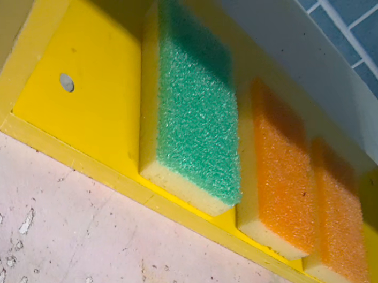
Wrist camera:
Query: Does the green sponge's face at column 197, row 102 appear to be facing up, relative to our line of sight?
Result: yep
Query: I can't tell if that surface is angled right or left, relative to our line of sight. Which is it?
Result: right
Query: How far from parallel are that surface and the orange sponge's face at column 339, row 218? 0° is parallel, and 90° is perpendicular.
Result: 0 degrees
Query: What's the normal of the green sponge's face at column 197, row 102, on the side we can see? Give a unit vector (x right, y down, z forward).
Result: (0.73, -0.48, -0.48)
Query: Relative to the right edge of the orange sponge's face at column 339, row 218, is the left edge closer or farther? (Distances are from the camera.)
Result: closer
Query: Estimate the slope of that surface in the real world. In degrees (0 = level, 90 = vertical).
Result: 1 degree
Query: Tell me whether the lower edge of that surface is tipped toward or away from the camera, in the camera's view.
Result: toward
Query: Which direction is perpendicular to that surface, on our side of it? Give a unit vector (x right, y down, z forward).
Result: (0.73, -0.48, -0.48)
